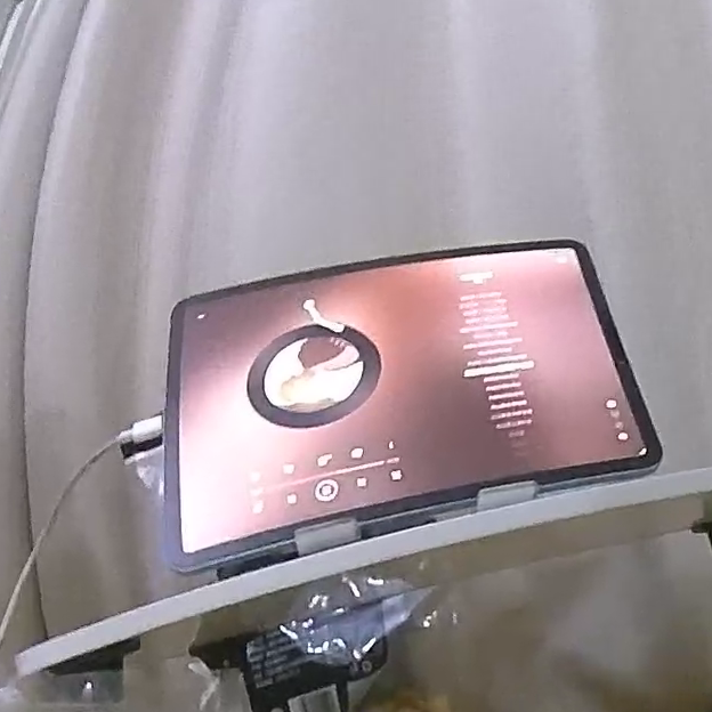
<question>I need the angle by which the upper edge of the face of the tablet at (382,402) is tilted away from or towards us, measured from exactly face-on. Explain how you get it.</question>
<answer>Normal (right, down, forward): x=-0.04, y=-0.69, z=-0.72
Result: 40 degrees away</answer>
